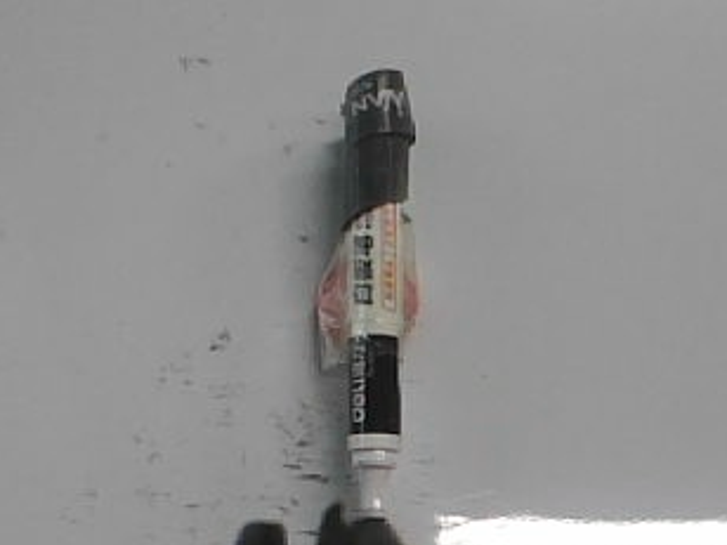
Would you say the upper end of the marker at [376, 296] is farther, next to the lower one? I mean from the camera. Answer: Yes
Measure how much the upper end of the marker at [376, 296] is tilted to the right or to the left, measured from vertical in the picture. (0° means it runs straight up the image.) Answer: 1 deg right
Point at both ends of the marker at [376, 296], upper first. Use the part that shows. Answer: [380, 69] and [373, 518]
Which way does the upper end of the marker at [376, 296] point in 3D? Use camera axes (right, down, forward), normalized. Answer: (0.02, -0.97, 0.26)
